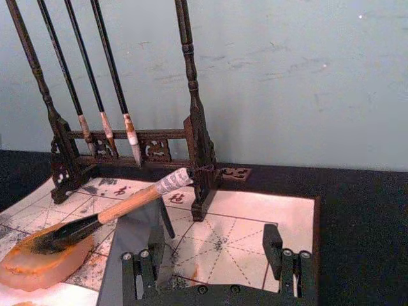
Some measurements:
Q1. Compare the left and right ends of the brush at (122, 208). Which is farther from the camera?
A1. Left

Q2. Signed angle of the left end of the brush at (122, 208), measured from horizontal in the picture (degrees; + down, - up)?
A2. 27

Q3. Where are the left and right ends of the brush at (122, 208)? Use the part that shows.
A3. (33, 254) and (193, 171)

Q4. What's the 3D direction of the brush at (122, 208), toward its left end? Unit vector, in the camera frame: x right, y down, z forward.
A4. x=-0.81, y=0.44, z=0.37

